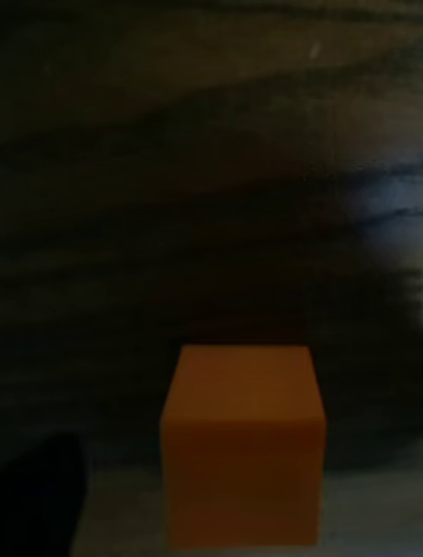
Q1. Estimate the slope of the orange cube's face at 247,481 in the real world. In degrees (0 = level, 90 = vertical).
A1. 6°

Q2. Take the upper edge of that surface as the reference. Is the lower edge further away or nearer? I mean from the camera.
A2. further away

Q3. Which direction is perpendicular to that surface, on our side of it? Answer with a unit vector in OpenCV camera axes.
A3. [-0.09, 0.22, -0.97]

